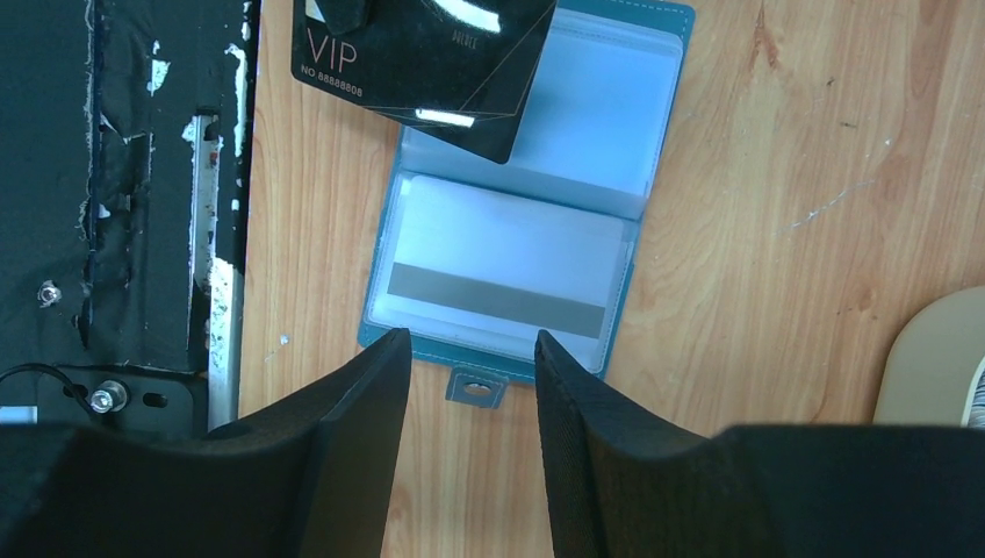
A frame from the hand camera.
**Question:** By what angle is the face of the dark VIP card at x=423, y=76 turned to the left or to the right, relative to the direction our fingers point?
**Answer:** Left by 20 deg.

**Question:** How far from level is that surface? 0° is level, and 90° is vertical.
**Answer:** 22 deg.

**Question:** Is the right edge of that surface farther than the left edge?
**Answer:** No.

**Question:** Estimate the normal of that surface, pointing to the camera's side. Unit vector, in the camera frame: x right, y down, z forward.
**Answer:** x=-0.31, y=0.36, z=-0.88

